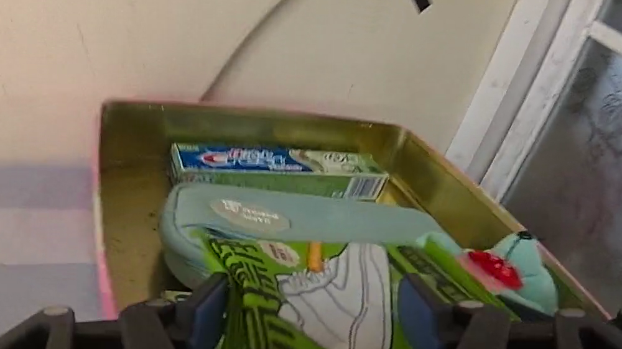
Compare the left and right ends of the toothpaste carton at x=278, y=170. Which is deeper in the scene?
right
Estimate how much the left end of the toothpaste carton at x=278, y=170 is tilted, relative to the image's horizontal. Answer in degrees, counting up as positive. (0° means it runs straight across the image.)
5
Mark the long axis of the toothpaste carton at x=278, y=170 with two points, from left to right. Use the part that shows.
x=170, y=159 and x=387, y=180
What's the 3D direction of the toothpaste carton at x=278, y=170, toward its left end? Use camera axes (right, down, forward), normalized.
[-0.88, -0.08, -0.47]
